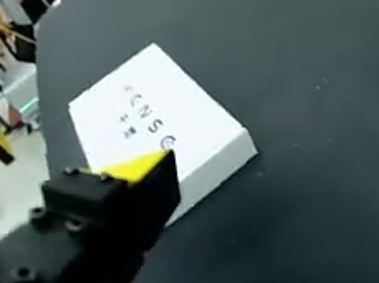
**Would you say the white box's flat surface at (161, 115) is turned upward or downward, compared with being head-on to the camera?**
Upward.

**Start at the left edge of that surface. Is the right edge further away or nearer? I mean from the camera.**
Nearer.

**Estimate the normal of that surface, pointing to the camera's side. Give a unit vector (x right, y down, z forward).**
(-0.41, -0.54, -0.73)

